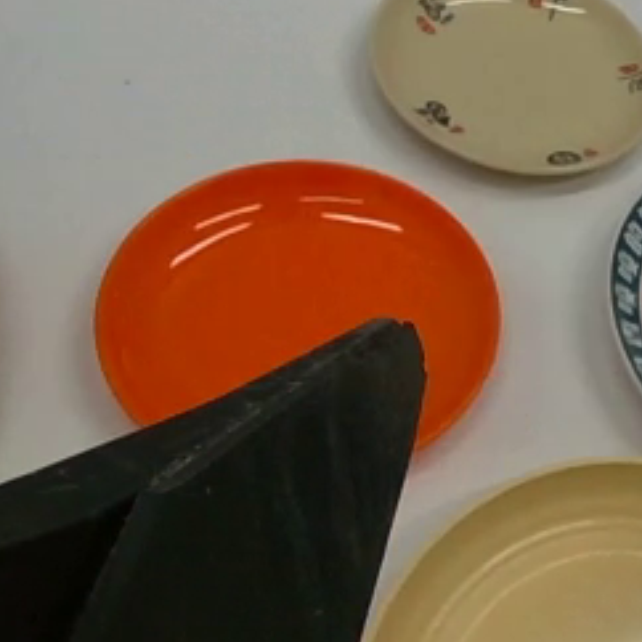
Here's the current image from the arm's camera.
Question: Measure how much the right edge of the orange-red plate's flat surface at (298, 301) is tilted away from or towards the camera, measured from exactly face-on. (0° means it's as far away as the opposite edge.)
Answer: 0°

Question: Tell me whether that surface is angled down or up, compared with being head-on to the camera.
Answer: up

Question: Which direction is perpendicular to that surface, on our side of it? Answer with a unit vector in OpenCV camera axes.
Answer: [0.02, -0.51, -0.86]

